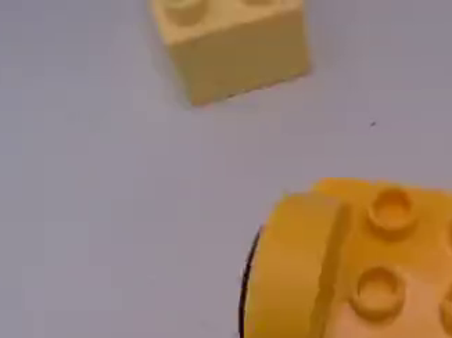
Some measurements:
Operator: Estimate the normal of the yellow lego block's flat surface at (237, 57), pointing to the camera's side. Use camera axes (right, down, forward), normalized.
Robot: (0.21, 0.71, -0.68)
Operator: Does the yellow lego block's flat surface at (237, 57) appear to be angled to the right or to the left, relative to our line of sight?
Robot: right
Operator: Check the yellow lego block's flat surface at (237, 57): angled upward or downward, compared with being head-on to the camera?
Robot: down
